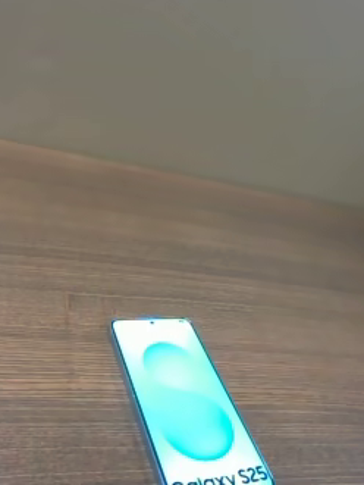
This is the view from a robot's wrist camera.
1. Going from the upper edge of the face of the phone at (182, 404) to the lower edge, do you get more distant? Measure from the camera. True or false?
False
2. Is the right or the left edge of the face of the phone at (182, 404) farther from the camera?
The right edge
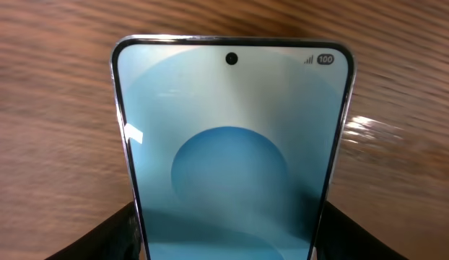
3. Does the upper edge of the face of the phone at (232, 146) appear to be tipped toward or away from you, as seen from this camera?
Toward me
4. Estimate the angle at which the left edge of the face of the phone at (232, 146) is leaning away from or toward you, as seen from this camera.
Toward me by 2°
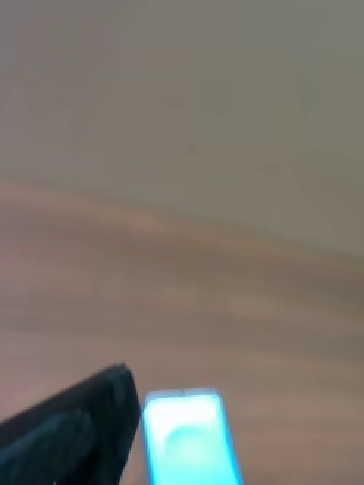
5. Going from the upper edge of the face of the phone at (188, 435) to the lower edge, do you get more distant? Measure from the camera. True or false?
False
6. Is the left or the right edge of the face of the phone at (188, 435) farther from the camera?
The right edge
